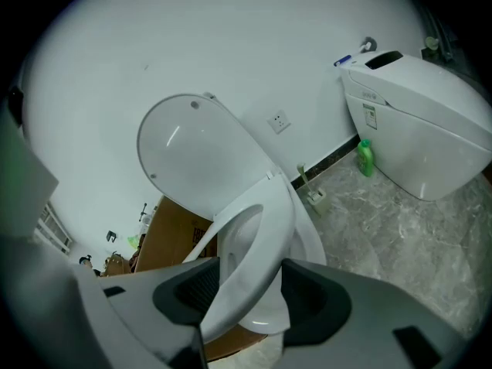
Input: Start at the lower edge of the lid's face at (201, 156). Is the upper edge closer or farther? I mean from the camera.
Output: closer
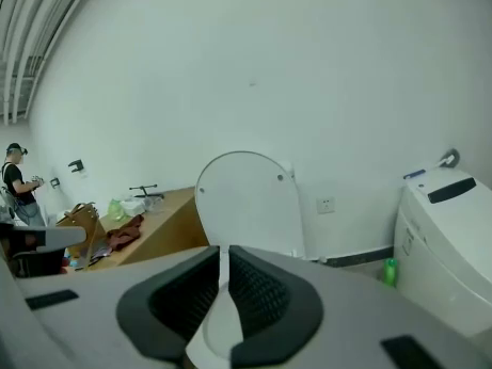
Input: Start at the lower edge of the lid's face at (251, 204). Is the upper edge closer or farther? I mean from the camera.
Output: closer
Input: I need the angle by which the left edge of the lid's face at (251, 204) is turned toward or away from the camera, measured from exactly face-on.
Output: away by 13°
